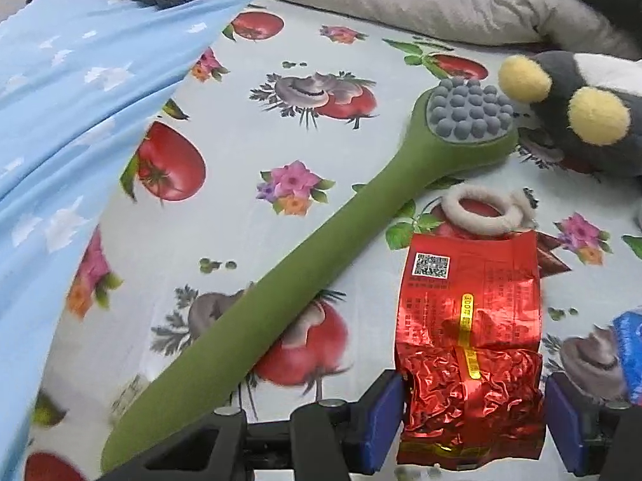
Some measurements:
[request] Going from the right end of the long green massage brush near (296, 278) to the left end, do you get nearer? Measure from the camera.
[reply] Yes.
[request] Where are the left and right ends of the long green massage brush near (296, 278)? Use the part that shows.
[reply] (112, 478) and (504, 95)
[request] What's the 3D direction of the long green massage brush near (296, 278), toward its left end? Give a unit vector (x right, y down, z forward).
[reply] [-0.63, 0.56, -0.53]
